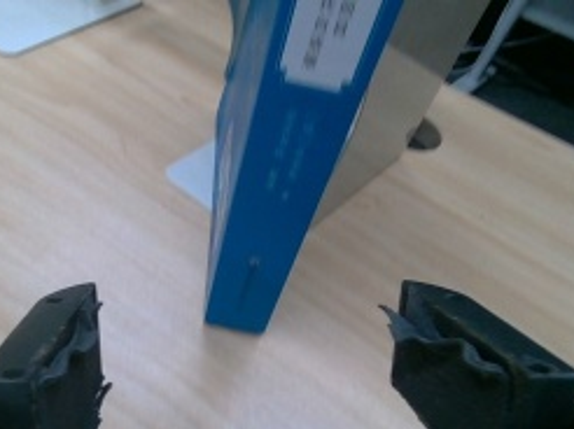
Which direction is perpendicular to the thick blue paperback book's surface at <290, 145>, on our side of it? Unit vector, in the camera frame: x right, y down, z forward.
(-0.04, 0.65, -0.76)
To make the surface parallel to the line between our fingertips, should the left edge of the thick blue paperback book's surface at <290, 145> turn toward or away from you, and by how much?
Turn it 9° toward me.
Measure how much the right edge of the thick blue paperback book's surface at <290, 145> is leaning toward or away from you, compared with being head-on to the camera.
2° toward.
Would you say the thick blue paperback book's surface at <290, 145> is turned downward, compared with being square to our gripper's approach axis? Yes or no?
Yes.
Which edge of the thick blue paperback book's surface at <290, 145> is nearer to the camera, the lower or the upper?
Upper.
